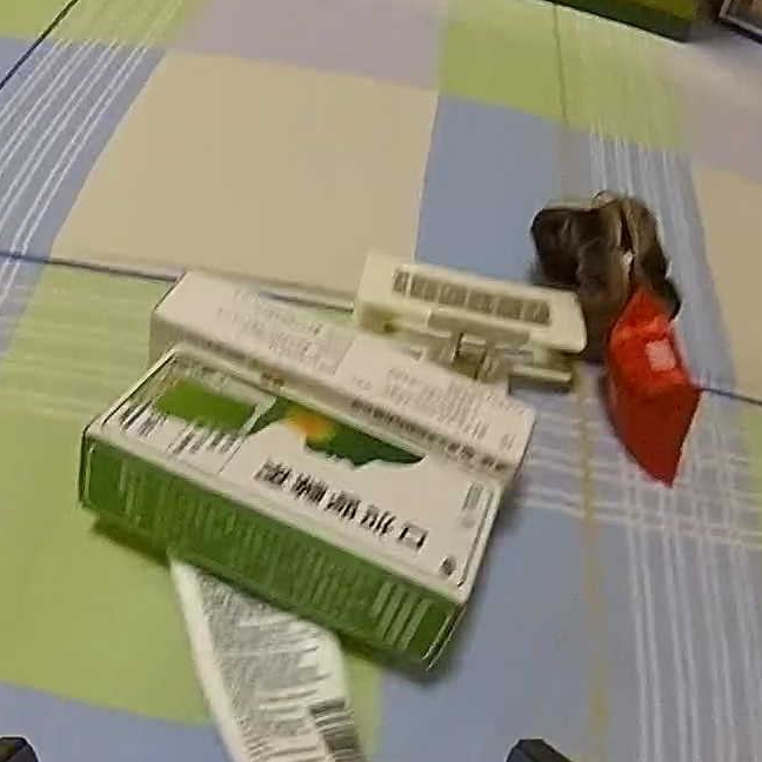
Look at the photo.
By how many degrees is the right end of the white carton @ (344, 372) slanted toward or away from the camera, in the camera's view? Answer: 10° toward
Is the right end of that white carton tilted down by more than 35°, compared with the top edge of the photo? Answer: No
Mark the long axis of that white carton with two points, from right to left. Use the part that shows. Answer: (524, 455) and (161, 295)
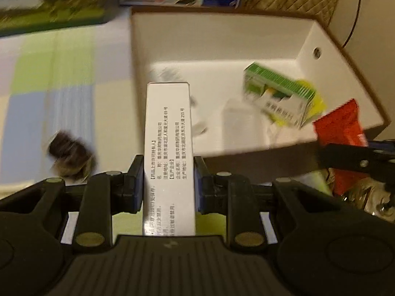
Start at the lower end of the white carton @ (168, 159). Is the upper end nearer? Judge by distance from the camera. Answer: No
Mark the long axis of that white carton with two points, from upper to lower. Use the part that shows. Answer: (165, 82) and (172, 236)
